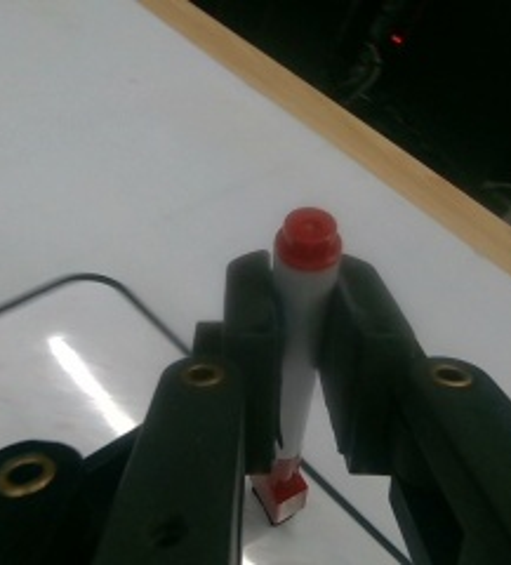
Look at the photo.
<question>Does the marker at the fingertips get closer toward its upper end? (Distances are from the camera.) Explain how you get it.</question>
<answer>Ends: upper column 310, row 208; lower column 285, row 525
Axis, lower to upper (right, down, forward): [0.01, -0.82, -0.57]
Result: yes</answer>
